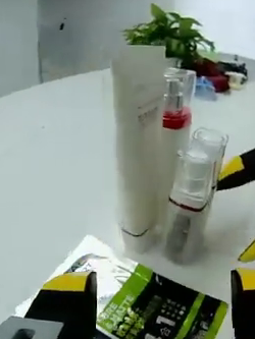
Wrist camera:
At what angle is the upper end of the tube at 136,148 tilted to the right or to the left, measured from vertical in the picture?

0°

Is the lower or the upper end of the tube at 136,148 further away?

the lower end

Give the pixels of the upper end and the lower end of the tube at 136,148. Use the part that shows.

138,46 and 138,252

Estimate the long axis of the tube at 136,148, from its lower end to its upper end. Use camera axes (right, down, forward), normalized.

[-0.03, -0.83, -0.55]

